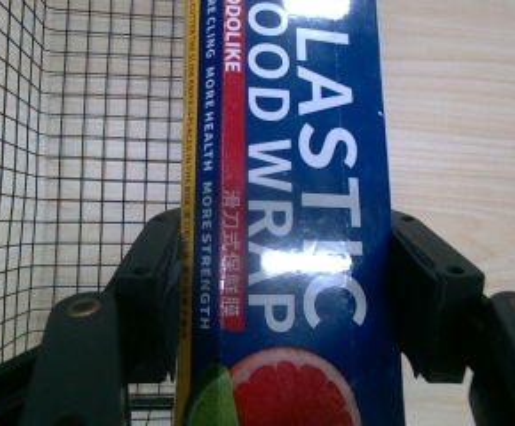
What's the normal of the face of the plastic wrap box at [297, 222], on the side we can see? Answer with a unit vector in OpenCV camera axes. [0.19, -0.22, -0.96]
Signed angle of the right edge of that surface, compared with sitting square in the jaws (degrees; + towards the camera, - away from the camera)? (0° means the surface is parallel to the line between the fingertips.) -9
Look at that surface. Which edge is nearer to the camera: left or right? Left.
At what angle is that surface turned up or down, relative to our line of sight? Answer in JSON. {"direction": "up", "degrees": 12}
